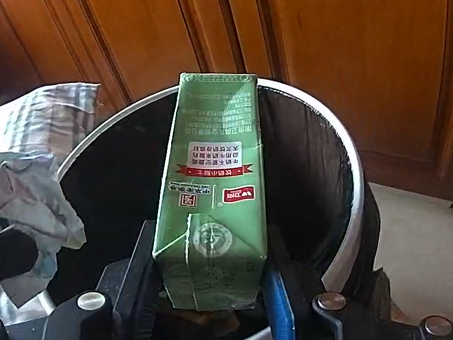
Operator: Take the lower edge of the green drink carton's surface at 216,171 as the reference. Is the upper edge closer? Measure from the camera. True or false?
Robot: False
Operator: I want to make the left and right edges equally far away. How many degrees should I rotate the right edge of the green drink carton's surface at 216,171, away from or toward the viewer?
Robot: Turn it 1 degree away from the viewer
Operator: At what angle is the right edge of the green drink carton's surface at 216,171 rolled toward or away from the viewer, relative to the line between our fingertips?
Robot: 2 degrees toward the viewer
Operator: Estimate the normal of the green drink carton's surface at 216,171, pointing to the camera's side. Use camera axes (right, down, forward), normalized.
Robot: [0.01, -0.61, -0.79]
